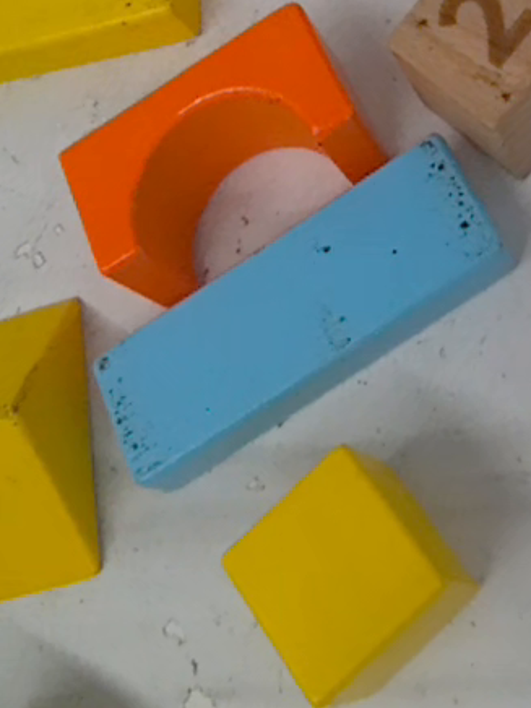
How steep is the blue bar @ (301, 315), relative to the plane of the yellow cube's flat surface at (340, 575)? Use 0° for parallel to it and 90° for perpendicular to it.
0°
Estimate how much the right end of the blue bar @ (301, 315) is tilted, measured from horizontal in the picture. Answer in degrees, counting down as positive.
-34
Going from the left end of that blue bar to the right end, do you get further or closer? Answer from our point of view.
closer
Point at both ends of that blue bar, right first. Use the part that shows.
(477, 194) and (115, 443)
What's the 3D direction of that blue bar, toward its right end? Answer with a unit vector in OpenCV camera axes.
(0.82, -0.52, -0.24)
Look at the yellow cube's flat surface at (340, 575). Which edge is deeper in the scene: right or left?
left
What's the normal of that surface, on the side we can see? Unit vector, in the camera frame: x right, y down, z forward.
(-0.36, -0.16, -0.92)
